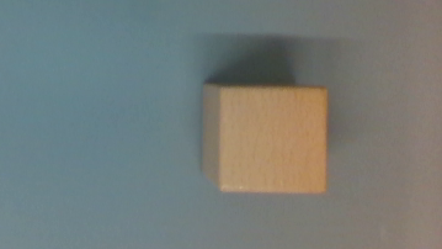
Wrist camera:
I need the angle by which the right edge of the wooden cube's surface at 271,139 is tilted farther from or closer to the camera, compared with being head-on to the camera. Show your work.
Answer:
Normal (right, down, forward): [0.18, 0.09, -0.98]
Result: Farther by 14°
